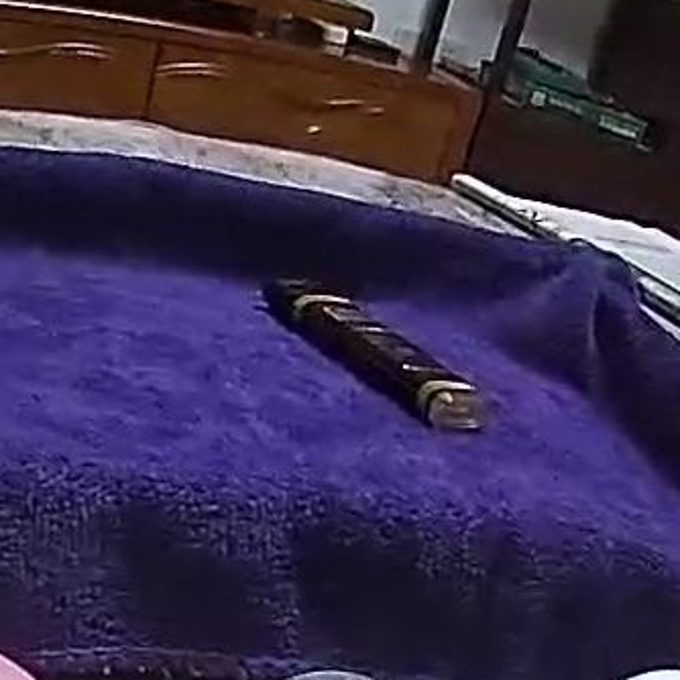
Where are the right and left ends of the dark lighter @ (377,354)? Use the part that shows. (482,428) and (269,284)
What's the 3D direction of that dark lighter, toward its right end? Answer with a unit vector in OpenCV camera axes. [0.64, 0.44, -0.63]
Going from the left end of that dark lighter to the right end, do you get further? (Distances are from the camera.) nope
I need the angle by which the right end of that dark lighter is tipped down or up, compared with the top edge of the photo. 34 deg down
